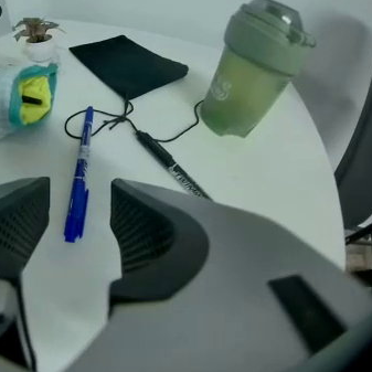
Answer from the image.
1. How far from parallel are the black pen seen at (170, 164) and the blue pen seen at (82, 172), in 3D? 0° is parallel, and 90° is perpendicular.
36 deg
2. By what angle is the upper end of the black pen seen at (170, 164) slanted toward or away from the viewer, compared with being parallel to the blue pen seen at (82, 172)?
Toward by 21 deg
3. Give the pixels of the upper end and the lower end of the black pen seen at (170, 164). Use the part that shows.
(136, 130) and (206, 202)
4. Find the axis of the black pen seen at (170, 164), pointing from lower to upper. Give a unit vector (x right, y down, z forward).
(-0.69, -0.72, -0.05)
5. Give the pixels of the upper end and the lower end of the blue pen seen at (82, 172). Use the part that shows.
(89, 107) and (73, 243)
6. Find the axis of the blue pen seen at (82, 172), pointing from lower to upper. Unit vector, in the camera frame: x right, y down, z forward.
(-0.22, -0.92, 0.31)
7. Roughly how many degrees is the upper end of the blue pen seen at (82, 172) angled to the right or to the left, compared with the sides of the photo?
Right by 7 deg
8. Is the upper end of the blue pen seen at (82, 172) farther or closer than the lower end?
Farther
